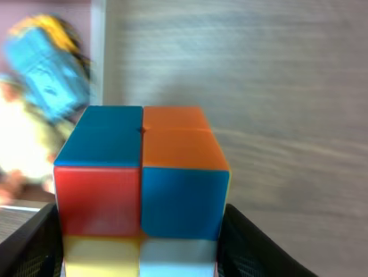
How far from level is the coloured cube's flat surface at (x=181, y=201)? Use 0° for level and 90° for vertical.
13 deg
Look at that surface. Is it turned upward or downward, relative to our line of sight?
down
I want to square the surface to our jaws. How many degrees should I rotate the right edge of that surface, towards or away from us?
turn it 3 deg away from us
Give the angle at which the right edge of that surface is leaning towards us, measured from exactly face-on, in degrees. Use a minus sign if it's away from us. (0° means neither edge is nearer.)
-5
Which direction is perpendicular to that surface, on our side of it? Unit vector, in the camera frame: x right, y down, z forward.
x=0.09, y=0.39, z=-0.92
